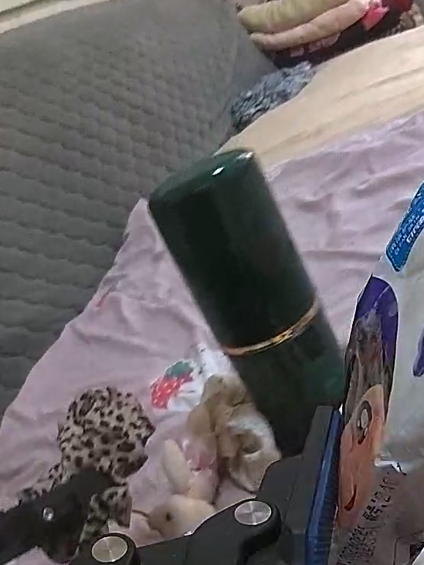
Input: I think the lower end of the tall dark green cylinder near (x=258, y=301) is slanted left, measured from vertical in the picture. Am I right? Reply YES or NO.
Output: NO
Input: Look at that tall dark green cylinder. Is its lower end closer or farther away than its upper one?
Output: farther away
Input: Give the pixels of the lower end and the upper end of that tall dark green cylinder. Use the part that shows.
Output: (x=326, y=437) and (x=198, y=162)
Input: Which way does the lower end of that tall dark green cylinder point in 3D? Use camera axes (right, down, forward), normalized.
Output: x=0.42, y=0.86, z=0.27
